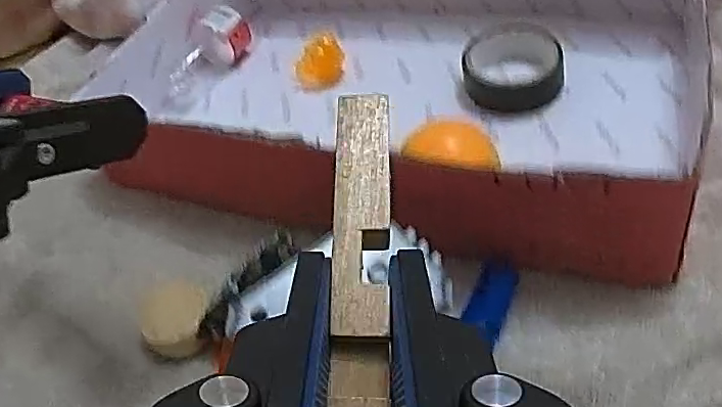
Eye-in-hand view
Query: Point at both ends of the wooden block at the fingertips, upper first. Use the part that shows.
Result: (x=371, y=94) and (x=348, y=339)
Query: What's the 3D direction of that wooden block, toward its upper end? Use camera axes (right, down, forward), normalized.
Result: x=0.07, y=-0.77, z=0.63
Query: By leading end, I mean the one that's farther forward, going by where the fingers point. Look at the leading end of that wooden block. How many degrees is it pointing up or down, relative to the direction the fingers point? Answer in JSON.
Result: {"direction": "up", "degrees": 27}
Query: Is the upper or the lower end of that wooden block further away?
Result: upper
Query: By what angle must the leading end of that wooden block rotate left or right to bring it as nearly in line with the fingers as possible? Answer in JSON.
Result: {"turn": "left", "degrees": 4}
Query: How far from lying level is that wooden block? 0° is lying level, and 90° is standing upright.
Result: 1 degree
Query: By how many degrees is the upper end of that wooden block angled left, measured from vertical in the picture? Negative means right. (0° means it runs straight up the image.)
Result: -5
